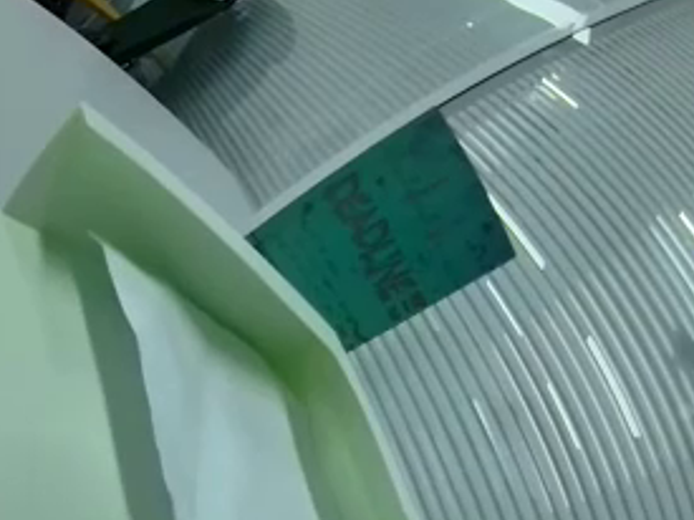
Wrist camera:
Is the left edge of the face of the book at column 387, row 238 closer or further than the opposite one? Closer.
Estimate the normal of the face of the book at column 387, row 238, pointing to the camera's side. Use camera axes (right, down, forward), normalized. x=0.11, y=0.13, z=-0.99
